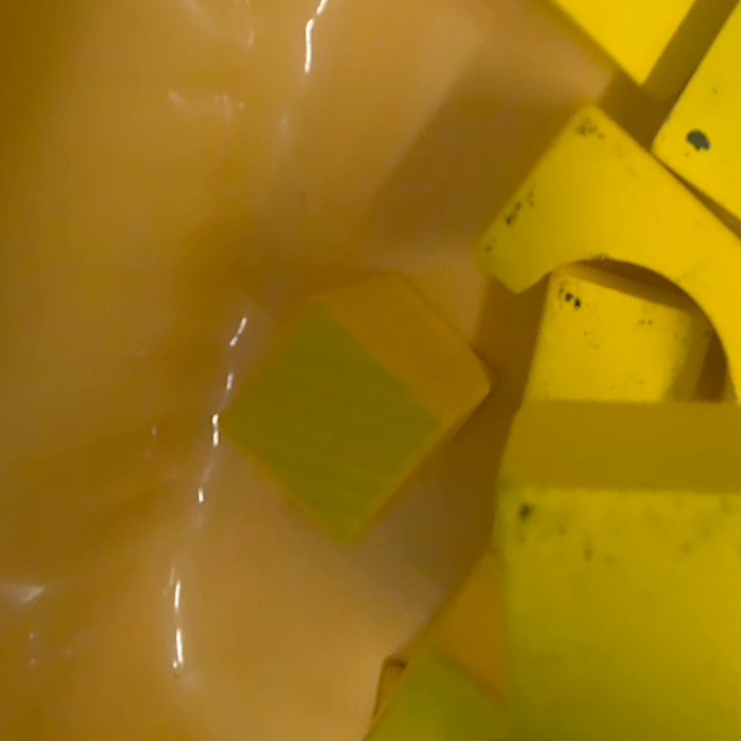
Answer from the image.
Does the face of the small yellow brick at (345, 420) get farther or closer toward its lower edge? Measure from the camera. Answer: Farther.
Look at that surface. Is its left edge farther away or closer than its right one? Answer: Farther away.
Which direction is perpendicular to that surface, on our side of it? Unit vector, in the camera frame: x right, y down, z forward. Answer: [-0.42, 0.19, -0.88]
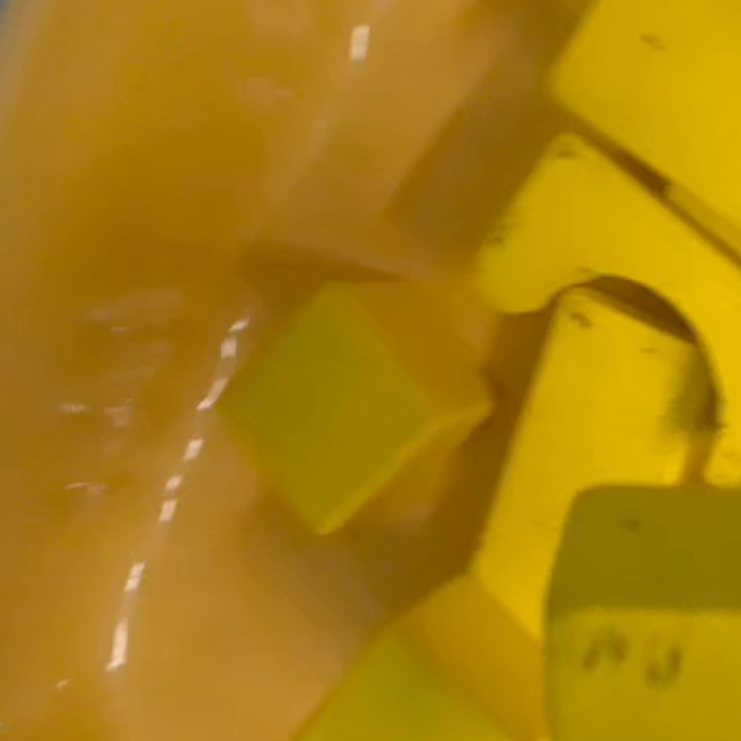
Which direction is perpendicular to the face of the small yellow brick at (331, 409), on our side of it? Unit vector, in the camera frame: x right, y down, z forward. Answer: [-0.44, 0.06, -0.89]
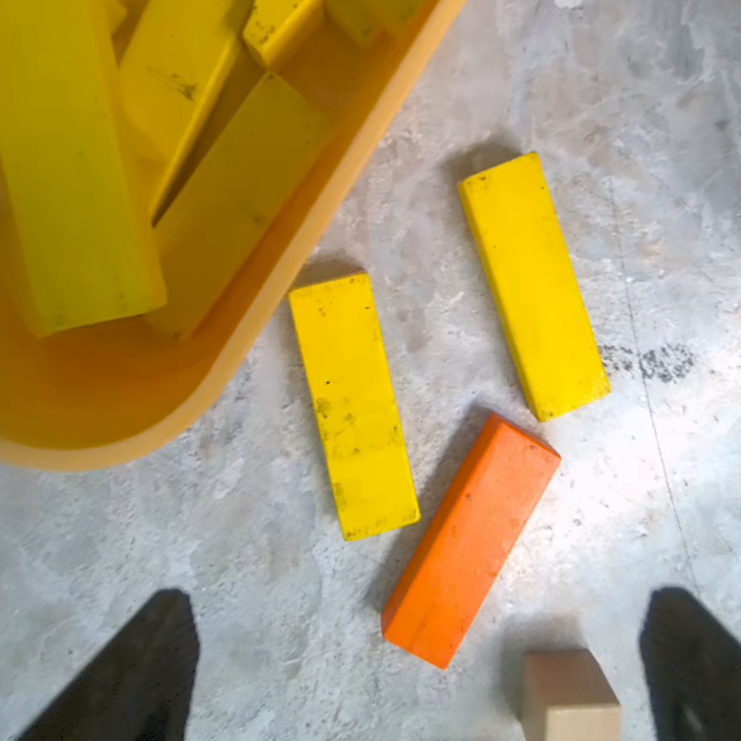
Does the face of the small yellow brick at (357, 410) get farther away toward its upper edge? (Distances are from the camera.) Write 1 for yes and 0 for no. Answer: 0
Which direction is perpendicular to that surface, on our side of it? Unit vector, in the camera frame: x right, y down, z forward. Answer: [0.03, 0.22, -0.98]
